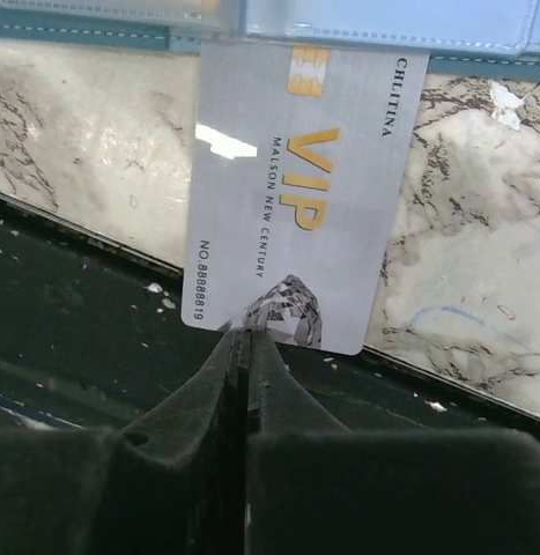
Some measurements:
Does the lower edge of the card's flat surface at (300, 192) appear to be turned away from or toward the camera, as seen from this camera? away
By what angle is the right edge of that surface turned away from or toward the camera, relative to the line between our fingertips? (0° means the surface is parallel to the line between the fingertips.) 6 degrees toward
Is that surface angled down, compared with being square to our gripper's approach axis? no
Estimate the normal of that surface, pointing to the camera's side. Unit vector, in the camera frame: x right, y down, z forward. x=-0.10, y=0.35, z=-0.93
